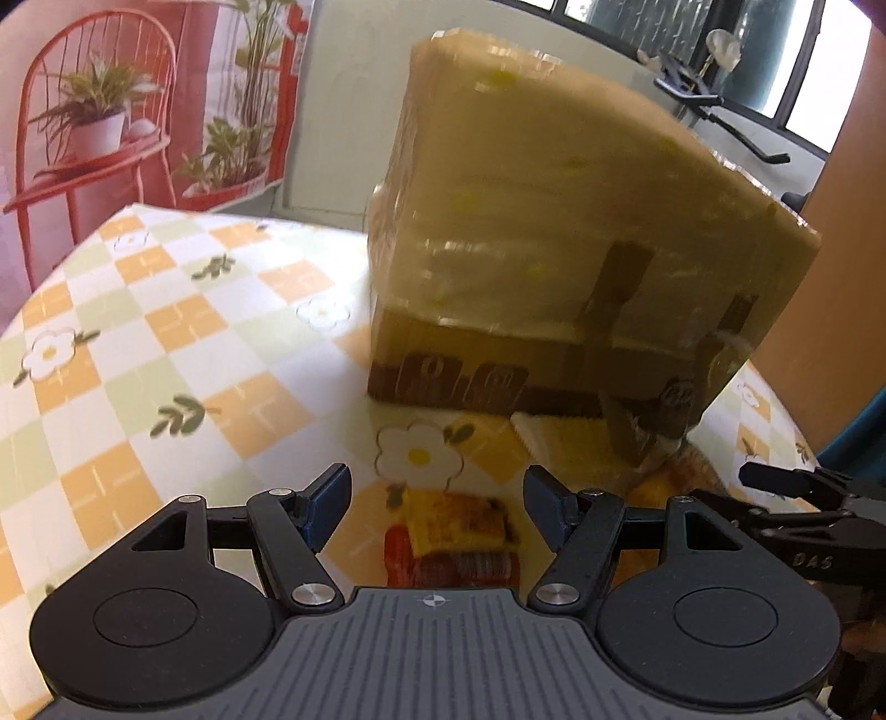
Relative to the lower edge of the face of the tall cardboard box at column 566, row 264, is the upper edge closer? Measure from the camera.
yes
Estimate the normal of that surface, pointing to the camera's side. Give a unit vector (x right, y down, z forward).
(0.07, 0.69, -0.72)
